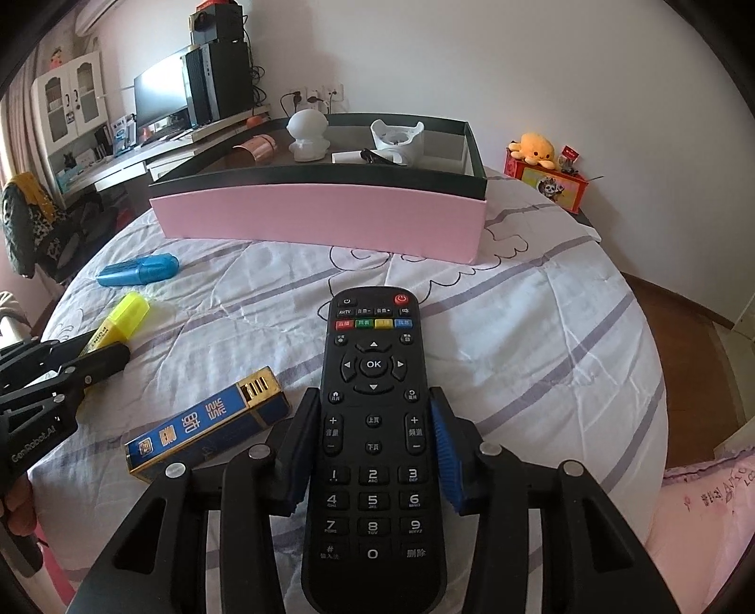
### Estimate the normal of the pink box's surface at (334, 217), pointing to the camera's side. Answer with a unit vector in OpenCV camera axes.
x=-0.23, y=0.68, z=-0.70

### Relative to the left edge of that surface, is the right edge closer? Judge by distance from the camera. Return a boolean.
True

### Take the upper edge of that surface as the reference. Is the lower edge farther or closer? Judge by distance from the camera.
Farther

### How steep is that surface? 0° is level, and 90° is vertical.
88°

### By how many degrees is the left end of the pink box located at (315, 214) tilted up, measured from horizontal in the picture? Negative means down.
2

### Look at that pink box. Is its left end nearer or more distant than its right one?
More distant

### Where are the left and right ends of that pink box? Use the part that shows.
(149, 221) and (482, 233)

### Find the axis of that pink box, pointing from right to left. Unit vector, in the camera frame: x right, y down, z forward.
x=-0.97, y=-0.15, z=0.17

